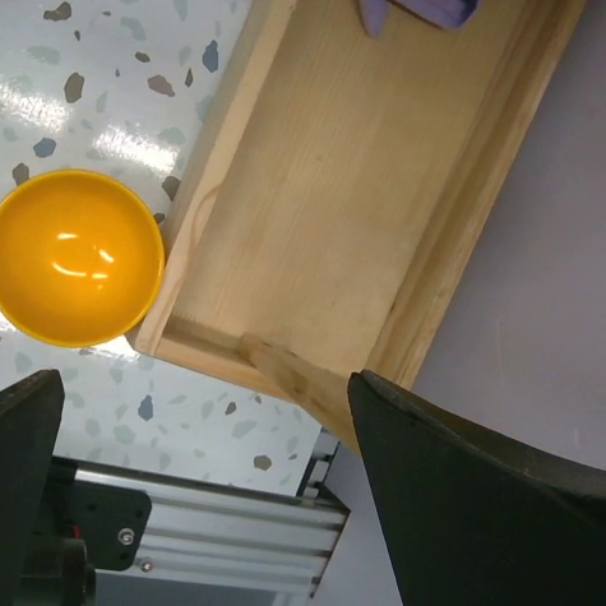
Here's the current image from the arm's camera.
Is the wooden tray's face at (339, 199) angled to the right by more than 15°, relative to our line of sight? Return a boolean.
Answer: true
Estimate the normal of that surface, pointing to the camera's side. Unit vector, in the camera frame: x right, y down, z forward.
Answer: [0.46, 0.20, -0.87]
